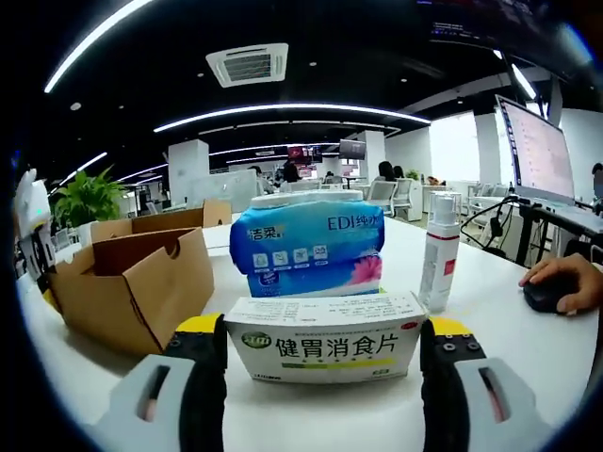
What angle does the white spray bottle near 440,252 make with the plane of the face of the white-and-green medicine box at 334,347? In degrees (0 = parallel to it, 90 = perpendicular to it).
4 deg.
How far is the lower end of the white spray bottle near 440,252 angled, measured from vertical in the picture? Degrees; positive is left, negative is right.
7
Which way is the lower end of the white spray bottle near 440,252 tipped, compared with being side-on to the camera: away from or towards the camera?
Away.
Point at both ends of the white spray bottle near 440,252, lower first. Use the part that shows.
429,313 and 444,191
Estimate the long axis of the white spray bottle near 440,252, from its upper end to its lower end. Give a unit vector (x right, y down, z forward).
(0.07, 0.98, 0.17)
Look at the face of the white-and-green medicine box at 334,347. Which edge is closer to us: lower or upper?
Upper.
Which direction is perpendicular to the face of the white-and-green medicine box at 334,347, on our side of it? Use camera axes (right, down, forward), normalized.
(-0.13, 0.25, -0.96)
